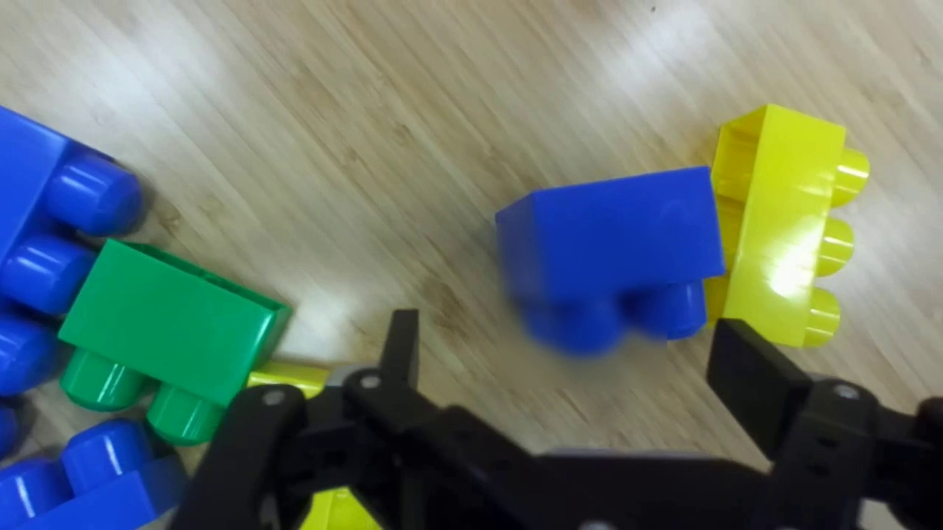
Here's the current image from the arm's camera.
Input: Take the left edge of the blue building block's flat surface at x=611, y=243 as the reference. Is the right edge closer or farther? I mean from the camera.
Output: Farther.
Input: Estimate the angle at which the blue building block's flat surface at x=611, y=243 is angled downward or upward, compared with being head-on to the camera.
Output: Upward by 4 degrees.
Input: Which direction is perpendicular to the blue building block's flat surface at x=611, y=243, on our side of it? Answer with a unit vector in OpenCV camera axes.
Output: x=0.12, y=-0.03, z=-0.99
